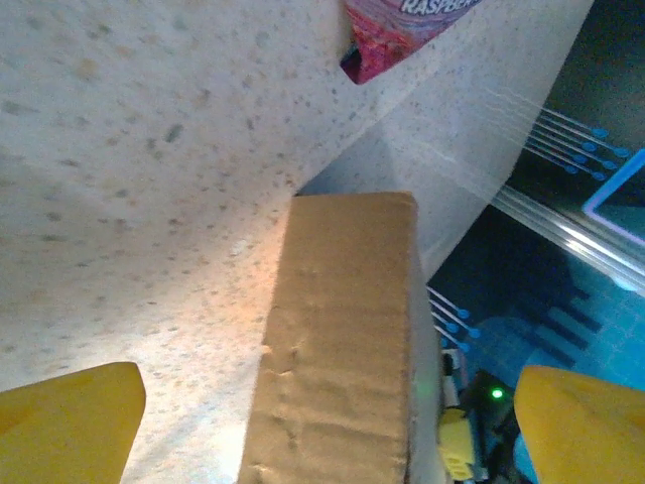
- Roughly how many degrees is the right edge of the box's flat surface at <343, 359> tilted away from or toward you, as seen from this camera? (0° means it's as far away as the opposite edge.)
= 16 degrees toward
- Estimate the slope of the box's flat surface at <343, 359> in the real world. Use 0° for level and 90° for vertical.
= 81 degrees
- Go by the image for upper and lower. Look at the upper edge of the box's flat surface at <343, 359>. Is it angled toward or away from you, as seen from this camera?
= Away
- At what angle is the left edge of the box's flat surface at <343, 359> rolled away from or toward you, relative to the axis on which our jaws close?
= 17 degrees away
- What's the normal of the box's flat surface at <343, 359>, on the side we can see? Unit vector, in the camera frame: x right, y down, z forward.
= (-0.32, -0.41, -0.86)
